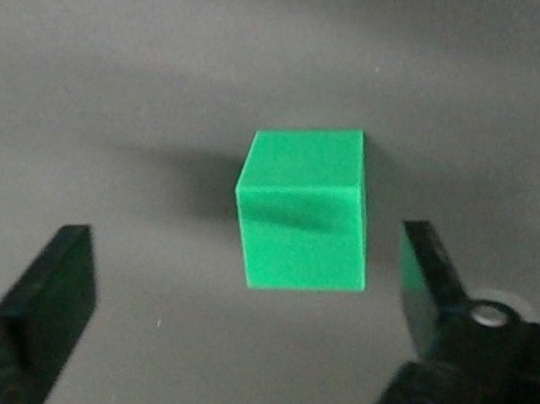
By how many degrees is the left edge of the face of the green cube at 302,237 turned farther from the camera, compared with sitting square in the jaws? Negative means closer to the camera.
7
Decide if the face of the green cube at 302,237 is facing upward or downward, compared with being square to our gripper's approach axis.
down
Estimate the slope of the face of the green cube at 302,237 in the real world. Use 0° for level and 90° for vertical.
1 degree
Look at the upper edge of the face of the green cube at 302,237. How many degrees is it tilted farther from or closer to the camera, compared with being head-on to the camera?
closer by 36 degrees
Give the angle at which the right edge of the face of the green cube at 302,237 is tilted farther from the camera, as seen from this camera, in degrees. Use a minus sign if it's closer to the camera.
-7
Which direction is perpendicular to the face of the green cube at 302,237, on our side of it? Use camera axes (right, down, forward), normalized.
[-0.15, 0.54, -0.83]
